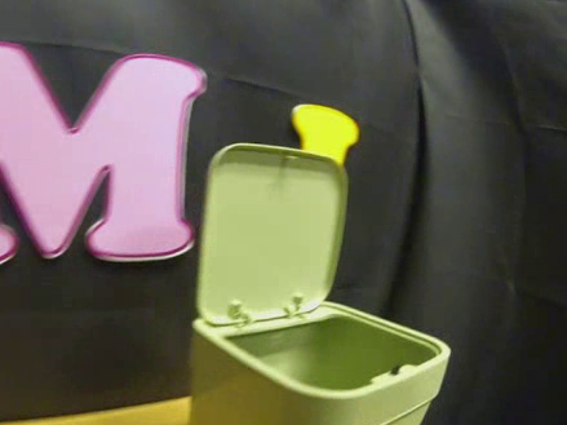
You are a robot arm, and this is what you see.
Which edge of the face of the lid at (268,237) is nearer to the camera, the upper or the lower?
The upper edge.

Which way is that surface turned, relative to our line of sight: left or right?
Right.

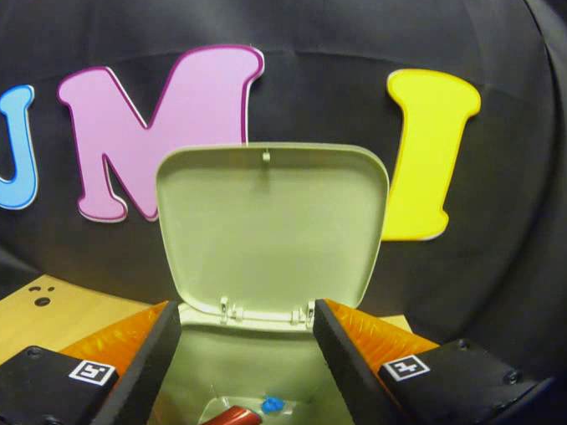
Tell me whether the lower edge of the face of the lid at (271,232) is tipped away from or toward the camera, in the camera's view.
Away from the camera.

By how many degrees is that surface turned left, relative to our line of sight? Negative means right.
5

